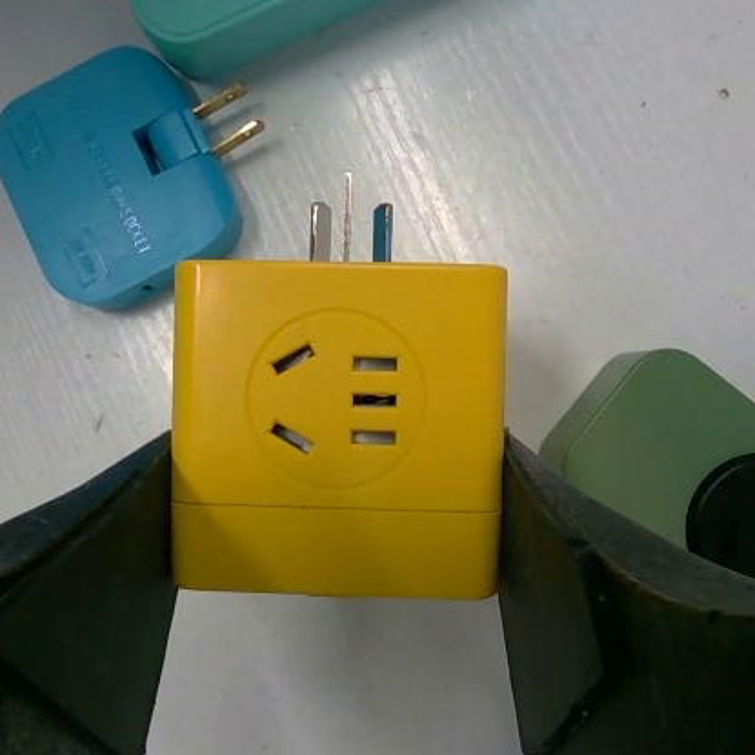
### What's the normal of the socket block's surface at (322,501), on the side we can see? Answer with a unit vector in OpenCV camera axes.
[0.01, 0.00, -1.00]

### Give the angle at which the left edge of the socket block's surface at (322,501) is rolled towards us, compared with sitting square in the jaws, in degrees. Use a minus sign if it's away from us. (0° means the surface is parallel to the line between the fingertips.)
0

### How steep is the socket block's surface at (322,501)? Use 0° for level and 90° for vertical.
4°

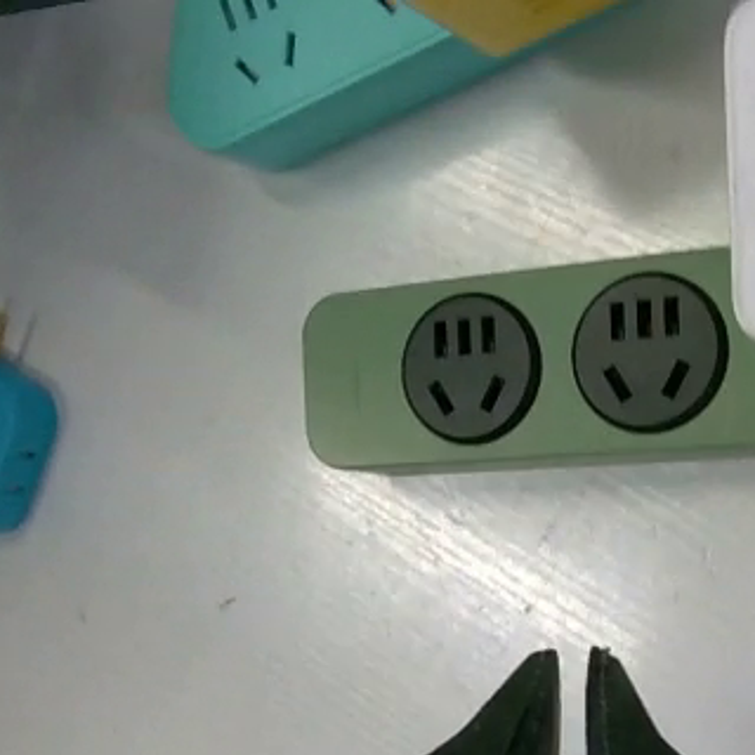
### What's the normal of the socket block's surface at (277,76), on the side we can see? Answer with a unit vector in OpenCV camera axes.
[-0.48, 0.04, -0.88]

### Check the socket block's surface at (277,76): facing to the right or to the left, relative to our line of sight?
left

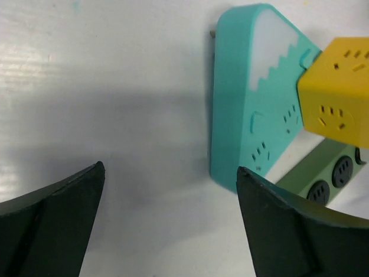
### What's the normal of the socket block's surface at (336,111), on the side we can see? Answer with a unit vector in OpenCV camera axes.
[-0.66, 0.69, -0.28]

